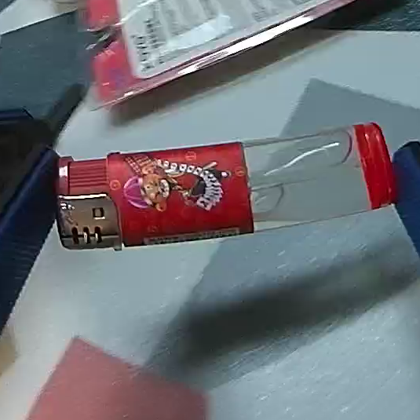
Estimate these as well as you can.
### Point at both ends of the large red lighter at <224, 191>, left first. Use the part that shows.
<57, 208> and <391, 161>

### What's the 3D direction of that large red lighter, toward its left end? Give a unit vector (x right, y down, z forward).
x=-0.99, y=0.14, z=0.03

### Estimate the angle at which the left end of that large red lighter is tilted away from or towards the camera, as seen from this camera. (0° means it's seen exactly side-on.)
0°

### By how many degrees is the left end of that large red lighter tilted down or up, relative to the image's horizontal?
down by 8°

